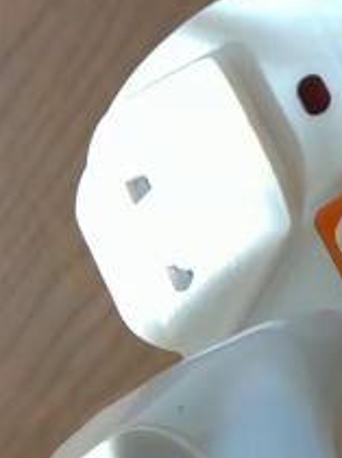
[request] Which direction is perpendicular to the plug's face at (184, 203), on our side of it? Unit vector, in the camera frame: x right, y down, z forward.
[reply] (-0.77, 0.05, -0.64)
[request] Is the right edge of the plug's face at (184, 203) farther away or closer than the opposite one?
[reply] closer
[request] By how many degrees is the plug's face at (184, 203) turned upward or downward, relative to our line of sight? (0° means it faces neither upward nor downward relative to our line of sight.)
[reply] 2° down
